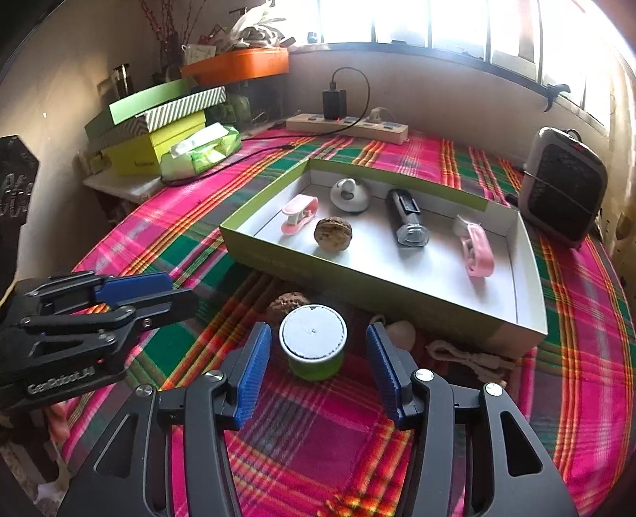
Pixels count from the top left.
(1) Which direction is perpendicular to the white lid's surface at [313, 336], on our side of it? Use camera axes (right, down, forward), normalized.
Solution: (-0.05, -0.71, -0.70)
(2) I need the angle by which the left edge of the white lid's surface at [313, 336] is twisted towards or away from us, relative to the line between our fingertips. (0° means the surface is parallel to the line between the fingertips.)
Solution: Away from us by 3 degrees
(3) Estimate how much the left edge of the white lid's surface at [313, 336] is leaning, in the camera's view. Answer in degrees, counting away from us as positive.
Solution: 4
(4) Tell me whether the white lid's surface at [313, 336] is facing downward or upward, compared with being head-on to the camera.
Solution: Upward
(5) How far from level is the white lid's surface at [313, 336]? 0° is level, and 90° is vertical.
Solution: 0 degrees
